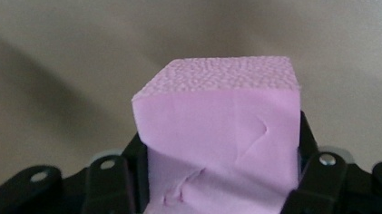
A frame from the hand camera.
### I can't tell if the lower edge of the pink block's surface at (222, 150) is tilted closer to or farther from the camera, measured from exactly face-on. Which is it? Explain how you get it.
Normal (right, down, forward): [-0.19, 0.38, -0.90]
Result: farther

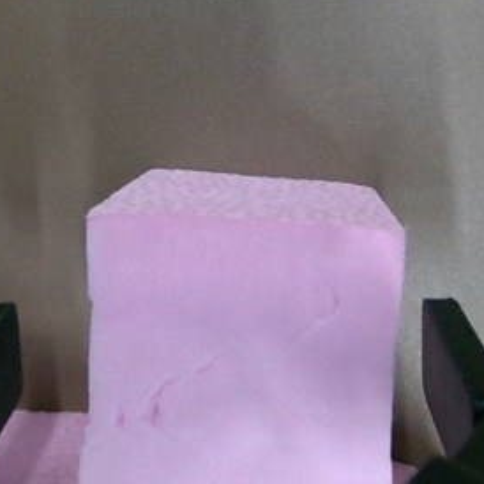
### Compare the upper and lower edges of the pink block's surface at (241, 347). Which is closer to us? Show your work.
Normal (right, down, forward): [-0.07, 0.23, -0.97]
Result: upper

